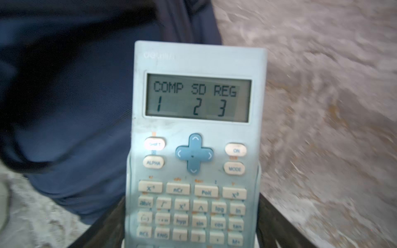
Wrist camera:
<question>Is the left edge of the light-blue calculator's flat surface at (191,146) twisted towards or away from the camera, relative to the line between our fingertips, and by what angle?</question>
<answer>away by 2°</answer>
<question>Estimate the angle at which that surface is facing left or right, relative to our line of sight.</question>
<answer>0°</answer>
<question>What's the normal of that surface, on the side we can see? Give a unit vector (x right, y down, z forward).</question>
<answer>(0.05, 0.04, -1.00)</answer>
